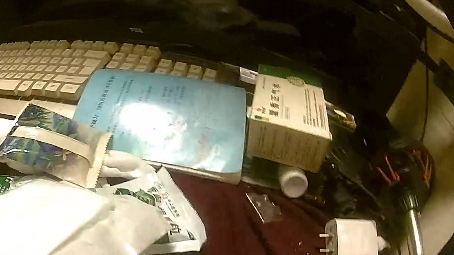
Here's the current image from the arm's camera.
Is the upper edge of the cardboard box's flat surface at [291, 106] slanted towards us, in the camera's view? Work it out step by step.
Normal (right, down, forward): [0.01, -0.74, -0.67]
Result: nope

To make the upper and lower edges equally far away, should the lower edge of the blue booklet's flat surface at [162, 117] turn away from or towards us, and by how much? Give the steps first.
Normal (right, down, forward): [0.17, -0.55, -0.82]
Result: turn it away from us by 35 deg

